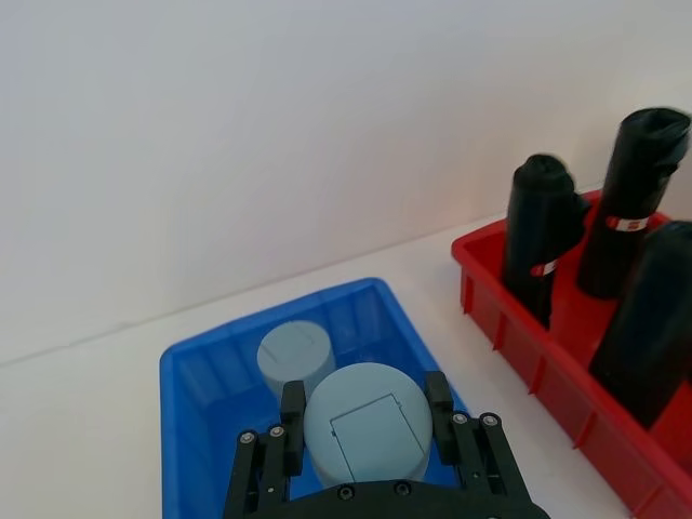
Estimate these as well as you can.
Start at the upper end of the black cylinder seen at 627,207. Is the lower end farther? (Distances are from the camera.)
Yep.
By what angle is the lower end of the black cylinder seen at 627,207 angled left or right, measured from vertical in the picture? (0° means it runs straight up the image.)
21° left.
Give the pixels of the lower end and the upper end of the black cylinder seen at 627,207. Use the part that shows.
593,295 and 664,108
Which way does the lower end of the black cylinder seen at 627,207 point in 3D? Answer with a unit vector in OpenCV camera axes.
x=0.14, y=0.72, z=0.68
